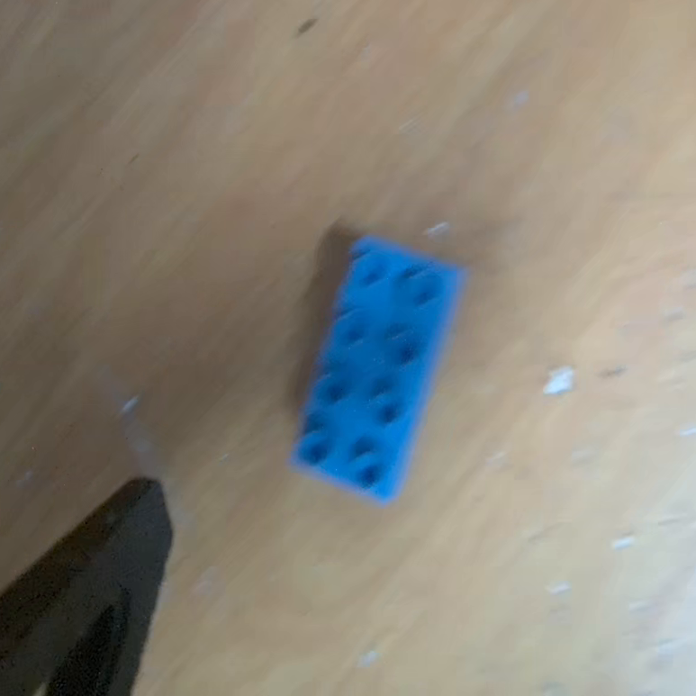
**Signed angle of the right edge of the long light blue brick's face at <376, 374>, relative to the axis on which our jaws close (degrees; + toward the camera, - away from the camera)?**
14

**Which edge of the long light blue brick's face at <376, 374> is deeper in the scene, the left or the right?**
Left

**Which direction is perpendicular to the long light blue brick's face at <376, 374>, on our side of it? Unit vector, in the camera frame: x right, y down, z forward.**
x=-0.39, y=0.09, z=-0.92

